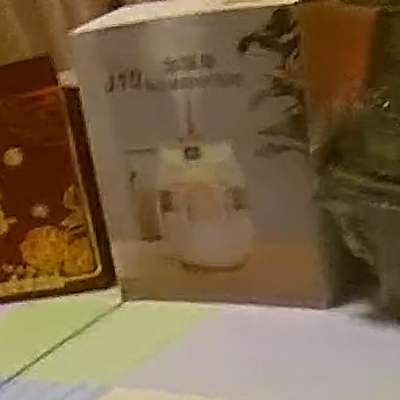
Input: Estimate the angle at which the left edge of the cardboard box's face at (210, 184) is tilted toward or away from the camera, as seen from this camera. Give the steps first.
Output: Normal (right, down, forward): [-0.46, 0.28, -0.84]
Result: away from the camera by 28°
